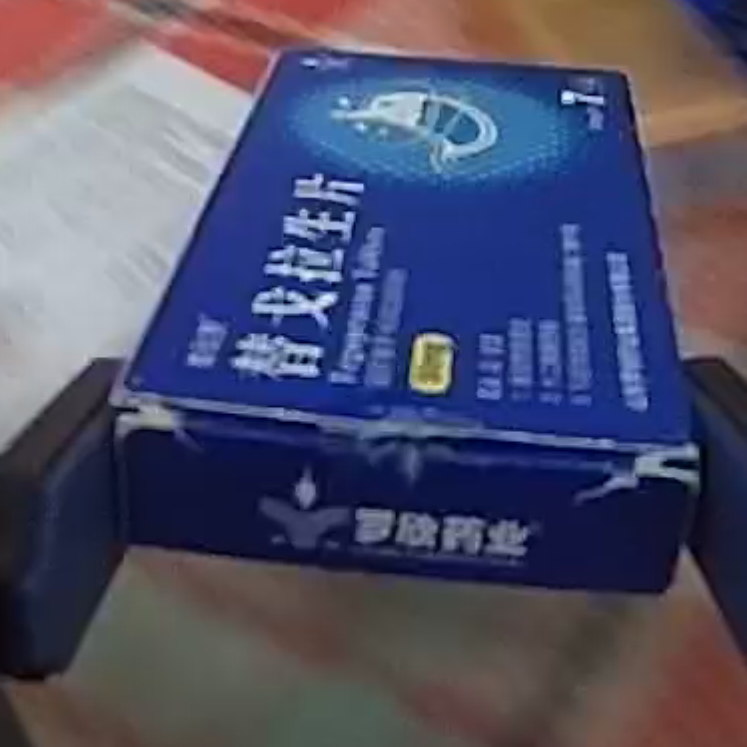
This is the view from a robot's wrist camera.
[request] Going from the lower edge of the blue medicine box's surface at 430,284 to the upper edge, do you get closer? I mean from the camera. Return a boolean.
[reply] false
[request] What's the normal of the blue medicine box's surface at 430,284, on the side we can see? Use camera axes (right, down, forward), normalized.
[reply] [0.01, -0.79, -0.61]
